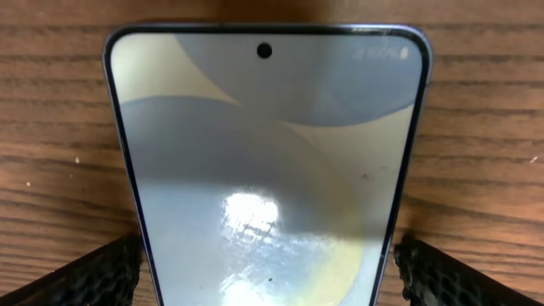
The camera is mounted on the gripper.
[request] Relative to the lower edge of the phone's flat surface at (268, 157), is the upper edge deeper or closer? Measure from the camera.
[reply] closer
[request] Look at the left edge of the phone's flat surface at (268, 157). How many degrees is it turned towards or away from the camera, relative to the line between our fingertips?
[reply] 0 deg
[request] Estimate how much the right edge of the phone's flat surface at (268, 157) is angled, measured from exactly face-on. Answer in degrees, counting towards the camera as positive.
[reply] 2
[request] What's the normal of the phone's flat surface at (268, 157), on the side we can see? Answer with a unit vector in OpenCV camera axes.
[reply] x=-0.01, y=0.41, z=-0.91
